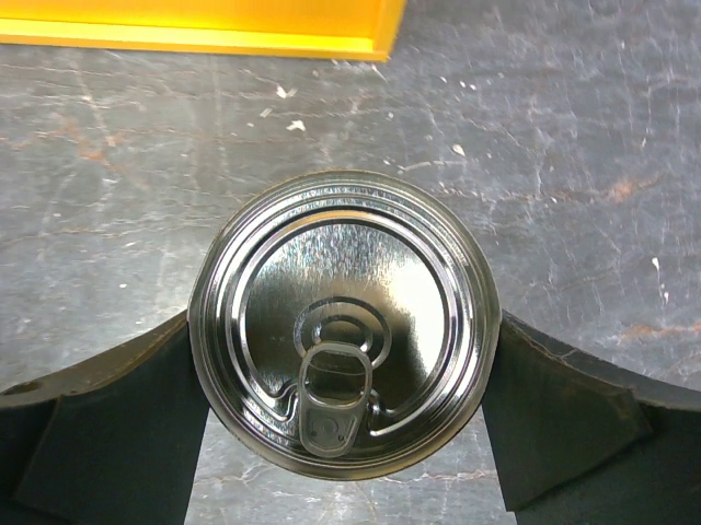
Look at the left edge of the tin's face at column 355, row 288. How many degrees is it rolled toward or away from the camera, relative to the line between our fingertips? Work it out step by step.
Normal (right, down, forward): [0.02, -0.11, -0.99]
Line between the fingertips: [1.00, 0.00, 0.01]
Result: 1° toward the camera
